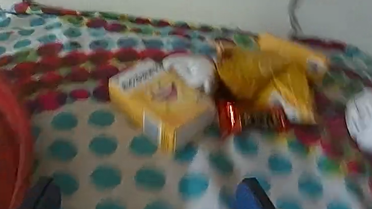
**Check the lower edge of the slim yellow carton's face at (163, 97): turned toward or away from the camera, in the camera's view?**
toward

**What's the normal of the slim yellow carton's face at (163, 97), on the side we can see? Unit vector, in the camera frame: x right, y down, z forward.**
[0.08, -0.71, -0.70]

